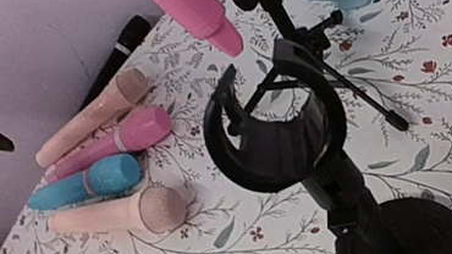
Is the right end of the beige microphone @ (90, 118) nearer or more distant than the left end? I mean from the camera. Nearer.
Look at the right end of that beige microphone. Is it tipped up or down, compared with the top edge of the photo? Up.
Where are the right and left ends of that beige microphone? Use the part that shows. (144, 75) and (38, 163)
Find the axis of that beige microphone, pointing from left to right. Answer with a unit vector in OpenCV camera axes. x=0.80, y=-0.52, z=-0.29
